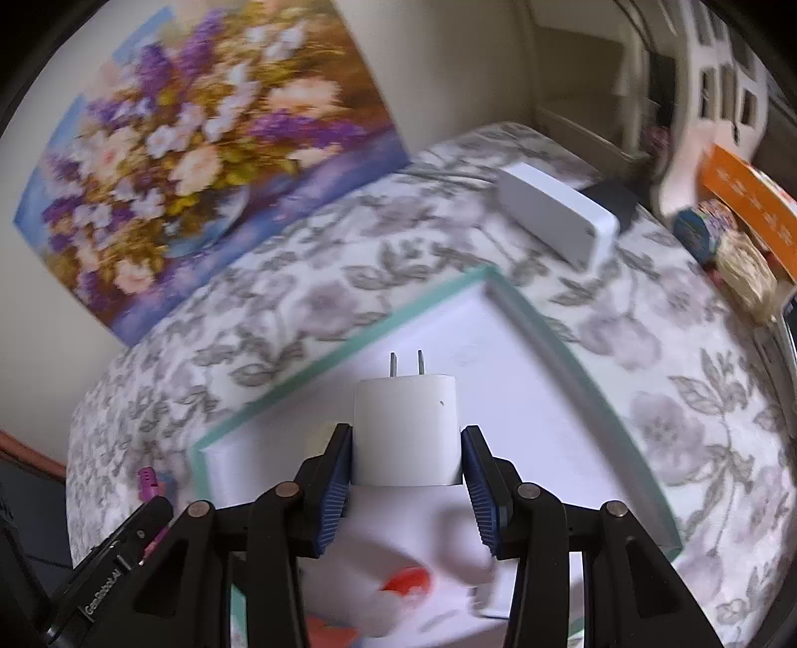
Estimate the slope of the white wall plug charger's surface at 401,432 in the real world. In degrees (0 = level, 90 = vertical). 8°
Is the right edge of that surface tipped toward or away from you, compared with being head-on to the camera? toward me
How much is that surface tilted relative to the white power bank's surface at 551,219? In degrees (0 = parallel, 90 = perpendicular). 84°
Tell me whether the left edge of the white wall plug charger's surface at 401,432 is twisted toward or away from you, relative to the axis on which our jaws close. away from me
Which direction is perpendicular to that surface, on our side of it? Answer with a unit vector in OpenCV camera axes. x=-0.22, y=-0.43, z=-0.88
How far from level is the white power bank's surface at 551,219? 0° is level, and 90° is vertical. 82°
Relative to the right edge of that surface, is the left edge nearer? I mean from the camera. nope
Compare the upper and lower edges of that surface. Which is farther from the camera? the lower edge
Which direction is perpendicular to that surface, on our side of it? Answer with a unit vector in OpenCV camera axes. x=-0.87, y=0.48, z=-0.13
